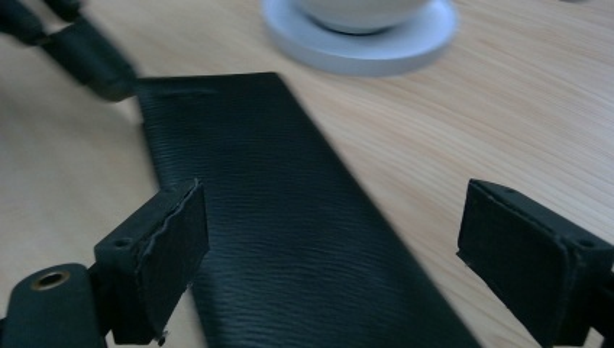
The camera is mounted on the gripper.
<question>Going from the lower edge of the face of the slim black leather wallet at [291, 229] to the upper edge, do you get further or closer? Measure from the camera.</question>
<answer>further</answer>
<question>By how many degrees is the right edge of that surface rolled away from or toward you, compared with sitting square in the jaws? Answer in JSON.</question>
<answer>{"direction": "away", "degrees": 3}</answer>
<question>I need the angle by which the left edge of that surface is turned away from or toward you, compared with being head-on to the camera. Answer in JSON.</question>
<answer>{"direction": "toward", "degrees": 2}</answer>
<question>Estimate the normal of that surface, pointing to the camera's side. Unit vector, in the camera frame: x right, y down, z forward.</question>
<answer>(0.07, -0.56, -0.82)</answer>
